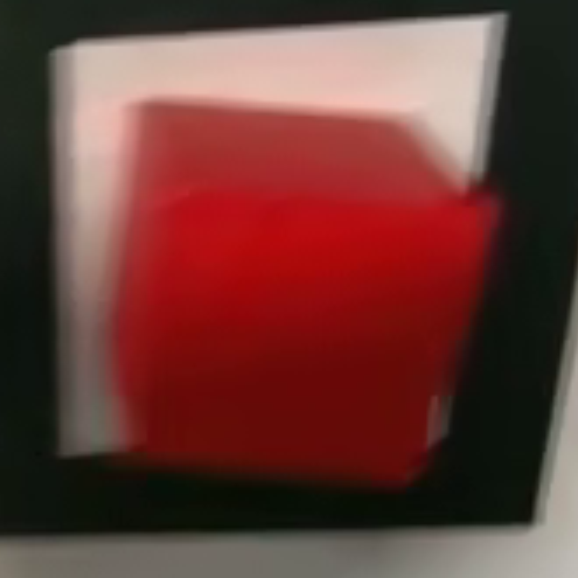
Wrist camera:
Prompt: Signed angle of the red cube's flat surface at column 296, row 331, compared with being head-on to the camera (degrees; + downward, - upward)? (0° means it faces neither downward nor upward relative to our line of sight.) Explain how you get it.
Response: Normal (right, down, forward): x=0.10, y=0.40, z=-0.91
Result: 26

